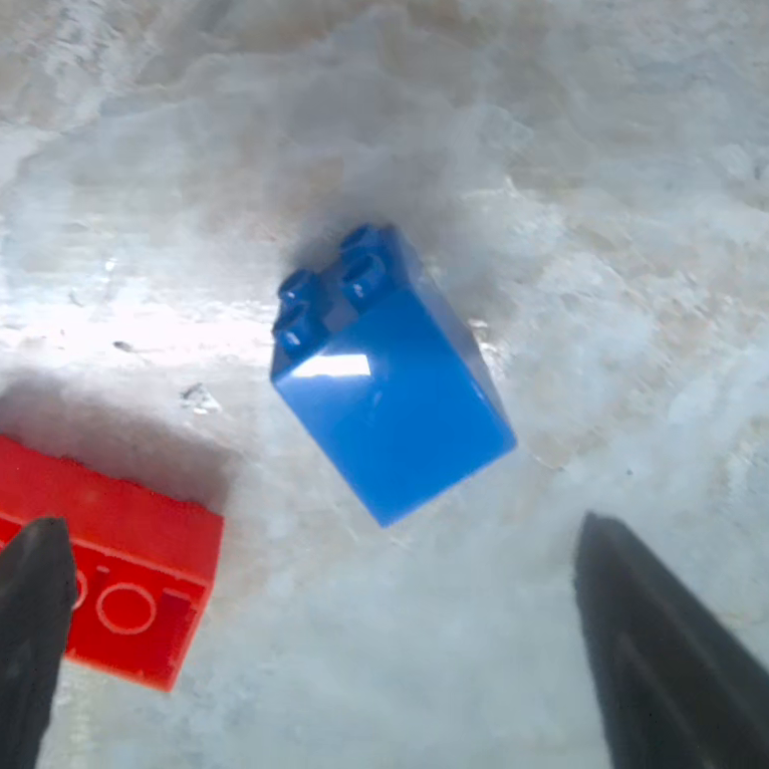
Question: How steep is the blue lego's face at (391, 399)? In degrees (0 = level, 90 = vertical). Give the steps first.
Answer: Normal (right, down, forward): [0.06, 0.53, -0.85]
Up: [0.06, 0.53, -0.85]
Result: 0 degrees

